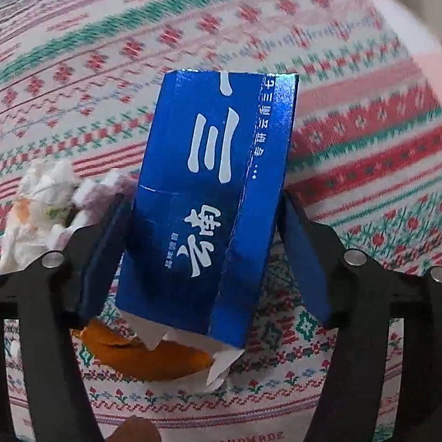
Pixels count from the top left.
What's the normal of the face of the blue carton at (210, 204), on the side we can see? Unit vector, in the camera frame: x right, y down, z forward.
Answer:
x=-0.17, y=0.06, z=-0.98
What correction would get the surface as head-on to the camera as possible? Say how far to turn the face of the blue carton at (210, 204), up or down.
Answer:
turn it up by 1 deg
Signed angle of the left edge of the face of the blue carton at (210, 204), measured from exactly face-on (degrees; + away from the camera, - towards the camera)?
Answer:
11
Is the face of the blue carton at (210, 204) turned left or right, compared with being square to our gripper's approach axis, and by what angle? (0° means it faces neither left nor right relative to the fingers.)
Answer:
left by 15 deg
